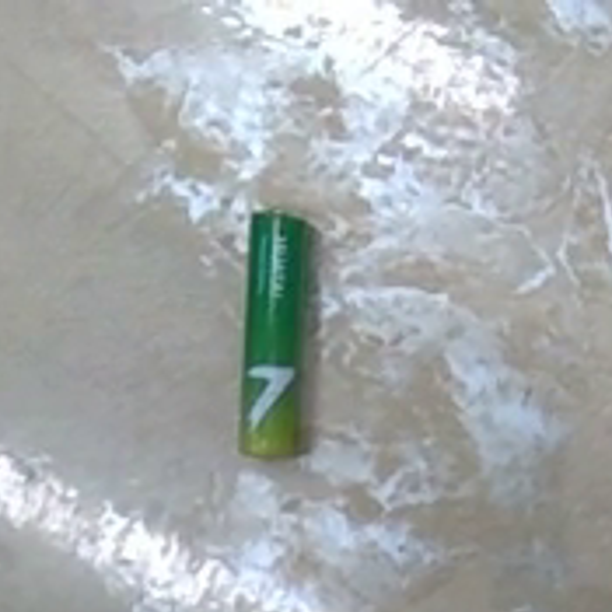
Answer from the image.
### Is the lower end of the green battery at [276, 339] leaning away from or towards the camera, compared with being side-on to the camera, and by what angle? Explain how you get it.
Ends: lower [270, 458]; upper [282, 213]
Axis, upper to lower (right, down, forward): (-0.09, 0.99, -0.07)
Result: 3 degrees towards

